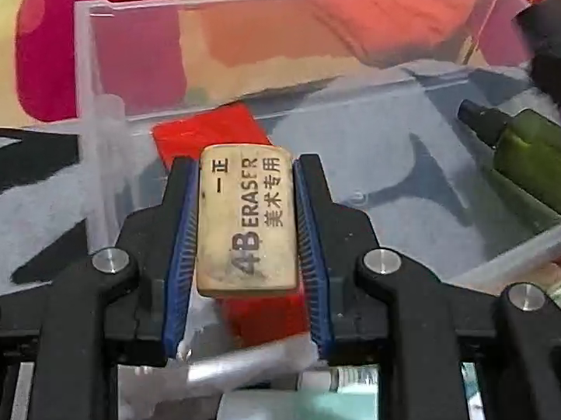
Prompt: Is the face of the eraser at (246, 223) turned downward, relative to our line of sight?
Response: Nope

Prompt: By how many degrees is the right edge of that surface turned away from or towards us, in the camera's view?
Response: 0 degrees

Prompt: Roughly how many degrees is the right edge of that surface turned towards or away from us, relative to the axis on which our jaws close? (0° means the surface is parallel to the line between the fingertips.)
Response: 0 degrees

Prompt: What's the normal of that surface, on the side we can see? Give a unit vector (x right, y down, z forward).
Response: [0.06, -0.32, -0.94]

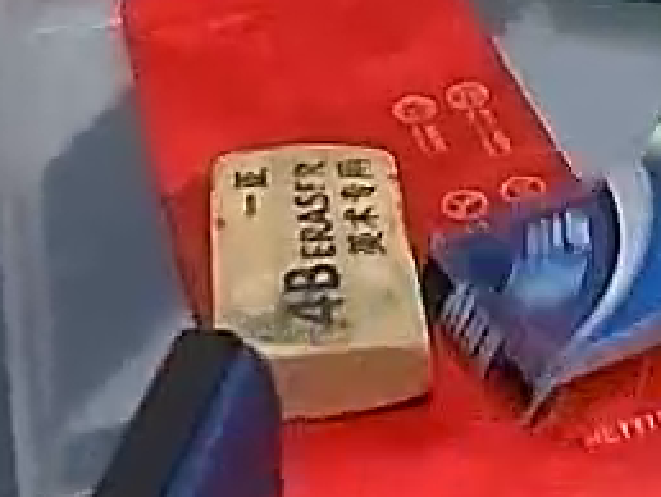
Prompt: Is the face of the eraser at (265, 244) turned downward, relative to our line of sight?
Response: Nope

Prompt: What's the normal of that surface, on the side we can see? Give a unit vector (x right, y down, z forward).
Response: [-0.06, -0.77, -0.64]

